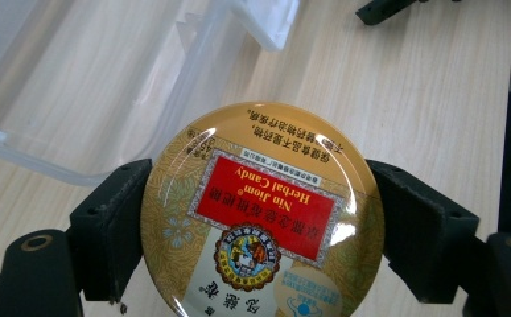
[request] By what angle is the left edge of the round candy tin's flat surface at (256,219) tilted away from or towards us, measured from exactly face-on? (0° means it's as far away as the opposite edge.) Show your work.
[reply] Normal (right, down, forward): x=0.06, y=-0.13, z=-0.99
Result: 4 degrees towards us
